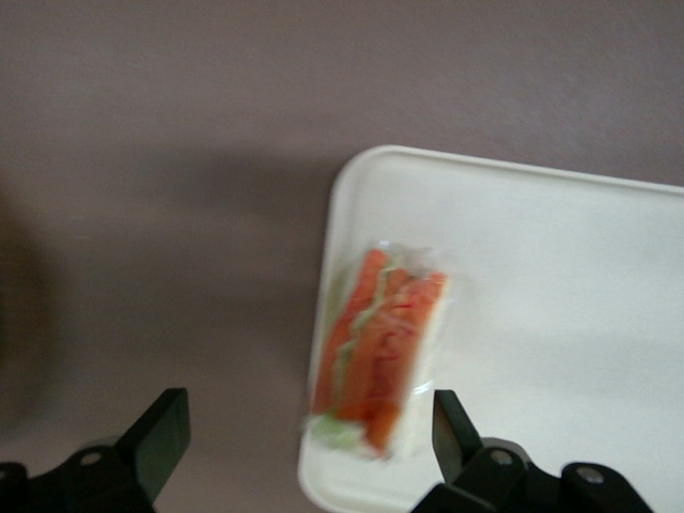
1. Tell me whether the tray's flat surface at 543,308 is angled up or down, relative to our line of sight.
Down
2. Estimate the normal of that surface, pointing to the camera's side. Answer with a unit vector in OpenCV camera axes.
(-0.13, 0.25, -0.96)
